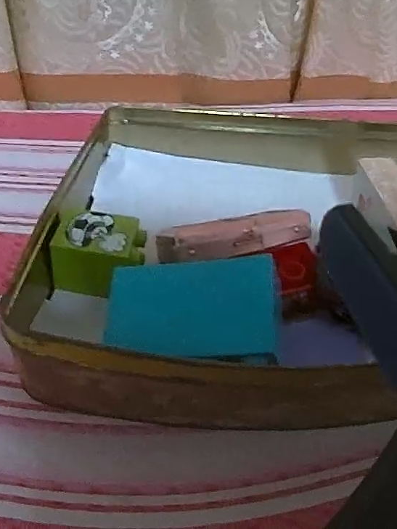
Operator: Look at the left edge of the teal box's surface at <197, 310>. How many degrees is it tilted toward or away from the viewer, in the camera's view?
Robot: 3° away.
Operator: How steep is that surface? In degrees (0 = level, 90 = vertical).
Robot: 9°.
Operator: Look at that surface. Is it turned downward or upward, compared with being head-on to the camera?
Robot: Up.
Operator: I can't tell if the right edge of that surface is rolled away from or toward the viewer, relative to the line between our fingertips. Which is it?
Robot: Toward.
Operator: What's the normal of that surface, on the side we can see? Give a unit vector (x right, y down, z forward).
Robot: x=-0.05, y=-0.63, z=-0.77
